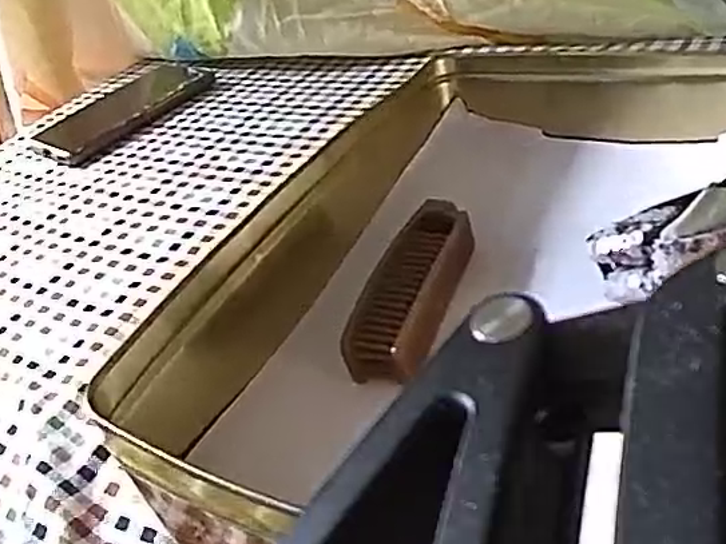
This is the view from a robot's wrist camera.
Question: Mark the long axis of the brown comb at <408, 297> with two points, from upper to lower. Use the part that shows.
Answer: <451, 203> and <371, 391>

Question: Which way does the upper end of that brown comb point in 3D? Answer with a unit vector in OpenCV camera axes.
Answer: (0.36, -0.56, 0.75)

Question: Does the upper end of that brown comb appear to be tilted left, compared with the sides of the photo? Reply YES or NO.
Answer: NO

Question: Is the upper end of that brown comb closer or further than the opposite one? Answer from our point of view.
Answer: Further

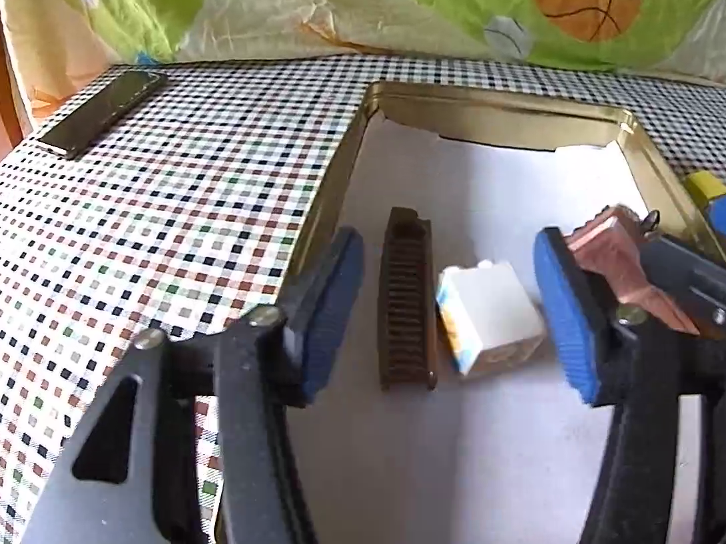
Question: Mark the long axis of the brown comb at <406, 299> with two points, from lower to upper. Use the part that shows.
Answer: <407, 390> and <407, 207>

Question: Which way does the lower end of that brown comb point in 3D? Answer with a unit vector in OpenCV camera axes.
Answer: (-0.09, 0.79, -0.61)

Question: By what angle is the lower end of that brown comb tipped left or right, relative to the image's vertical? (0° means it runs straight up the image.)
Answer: 0°

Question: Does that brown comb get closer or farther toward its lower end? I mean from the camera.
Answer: Closer

